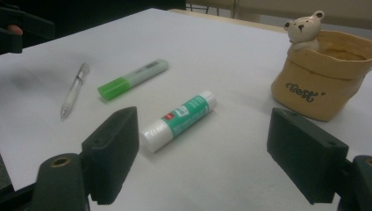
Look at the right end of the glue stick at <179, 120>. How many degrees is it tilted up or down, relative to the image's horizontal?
35 deg up.
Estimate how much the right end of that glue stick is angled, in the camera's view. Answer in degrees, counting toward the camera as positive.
-26
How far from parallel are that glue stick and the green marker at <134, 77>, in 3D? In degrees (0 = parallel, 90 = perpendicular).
3 deg.
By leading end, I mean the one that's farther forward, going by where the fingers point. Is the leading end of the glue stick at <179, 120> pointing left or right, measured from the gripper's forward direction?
Right.
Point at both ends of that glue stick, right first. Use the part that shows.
<214, 96> and <143, 145>
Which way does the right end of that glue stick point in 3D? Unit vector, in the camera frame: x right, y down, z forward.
[0.73, -0.48, 0.48]
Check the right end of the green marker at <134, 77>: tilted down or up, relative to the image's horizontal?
Up.
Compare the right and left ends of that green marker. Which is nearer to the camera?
The left end.
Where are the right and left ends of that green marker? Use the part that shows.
<167, 61> and <100, 95>
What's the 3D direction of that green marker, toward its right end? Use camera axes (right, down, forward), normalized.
[0.70, -0.49, 0.51]
